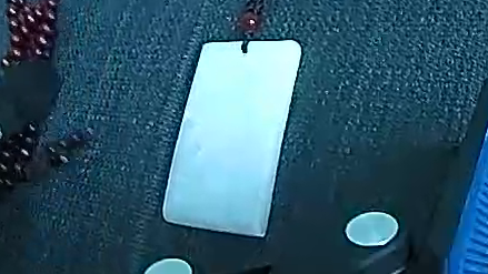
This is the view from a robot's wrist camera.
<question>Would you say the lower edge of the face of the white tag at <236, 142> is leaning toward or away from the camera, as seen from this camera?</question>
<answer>Toward the camera</answer>
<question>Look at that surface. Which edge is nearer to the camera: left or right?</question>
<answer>The right edge</answer>
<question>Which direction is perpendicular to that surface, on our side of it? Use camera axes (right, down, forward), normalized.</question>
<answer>[-0.59, -0.34, -0.73]</answer>
